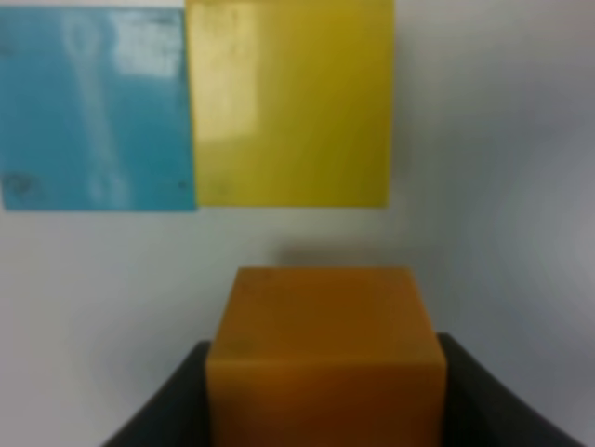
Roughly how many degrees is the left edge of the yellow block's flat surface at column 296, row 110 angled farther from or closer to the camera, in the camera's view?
3° closer
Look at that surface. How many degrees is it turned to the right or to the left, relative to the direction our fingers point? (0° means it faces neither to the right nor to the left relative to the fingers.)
2° right
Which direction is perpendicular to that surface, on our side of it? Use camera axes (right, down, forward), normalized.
x=0.06, y=0.28, z=-0.96
